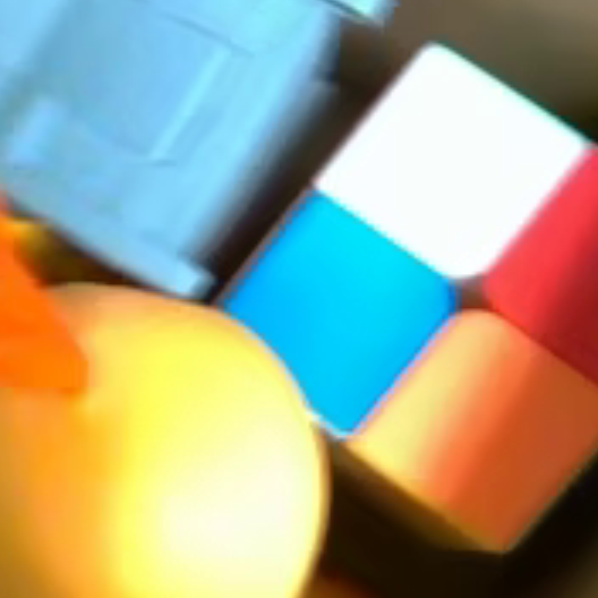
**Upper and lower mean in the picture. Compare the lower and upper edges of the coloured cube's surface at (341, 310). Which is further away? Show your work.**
Normal (right, down, forward): [0.15, -0.17, -0.97]
Result: upper

